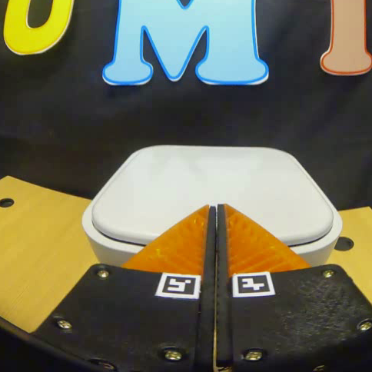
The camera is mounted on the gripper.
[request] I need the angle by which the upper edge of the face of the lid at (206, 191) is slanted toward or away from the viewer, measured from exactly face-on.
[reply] Away by 56°
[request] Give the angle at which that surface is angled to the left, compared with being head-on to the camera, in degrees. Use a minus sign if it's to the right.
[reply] 0
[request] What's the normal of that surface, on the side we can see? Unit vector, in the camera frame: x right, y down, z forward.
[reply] [-0.03, -0.85, -0.53]
